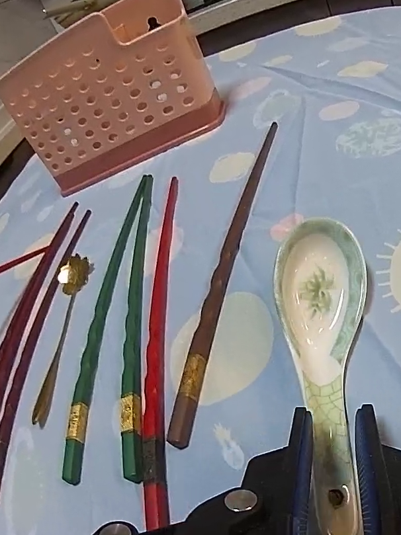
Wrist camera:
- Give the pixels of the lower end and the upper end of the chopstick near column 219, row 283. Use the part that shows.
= column 176, row 447 and column 276, row 122
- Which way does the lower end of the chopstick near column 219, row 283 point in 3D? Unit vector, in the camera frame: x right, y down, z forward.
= [-0.26, 0.73, -0.63]
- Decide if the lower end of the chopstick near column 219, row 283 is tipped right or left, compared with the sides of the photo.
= left
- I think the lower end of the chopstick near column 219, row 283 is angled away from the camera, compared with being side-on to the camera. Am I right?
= nope
